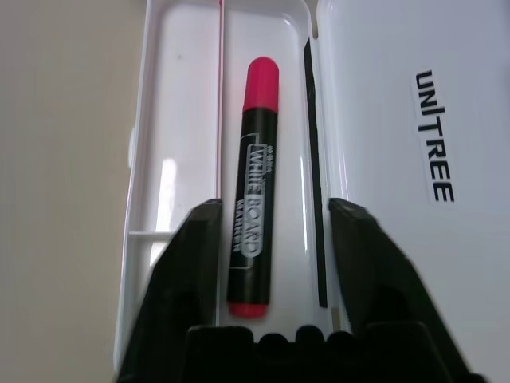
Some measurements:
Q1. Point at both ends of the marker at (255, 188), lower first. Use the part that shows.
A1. (248, 317) and (262, 57)

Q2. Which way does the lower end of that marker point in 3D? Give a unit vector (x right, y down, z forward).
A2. [-0.05, 0.96, -0.27]

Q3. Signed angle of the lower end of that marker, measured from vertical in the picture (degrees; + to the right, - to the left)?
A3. -3

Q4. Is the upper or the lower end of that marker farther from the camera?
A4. The upper end.

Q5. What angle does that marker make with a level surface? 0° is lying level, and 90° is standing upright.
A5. 1°.

